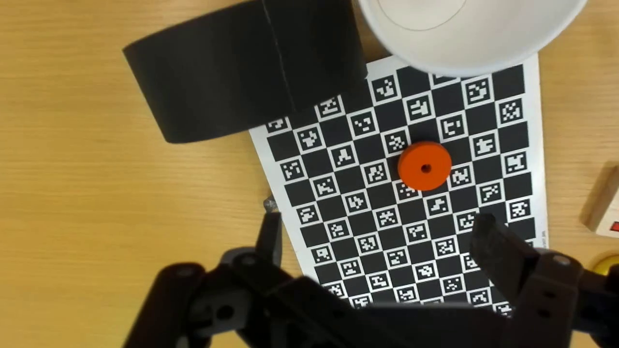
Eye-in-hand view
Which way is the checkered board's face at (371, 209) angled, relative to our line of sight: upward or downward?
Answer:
down
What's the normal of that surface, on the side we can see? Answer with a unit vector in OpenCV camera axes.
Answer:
(-0.05, 0.38, -0.92)
